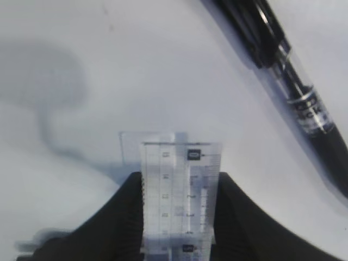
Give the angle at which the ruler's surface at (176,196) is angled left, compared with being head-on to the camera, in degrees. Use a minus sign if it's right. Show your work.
Normal (right, down, forward): [0.03, 0.34, -0.94]
Result: -2

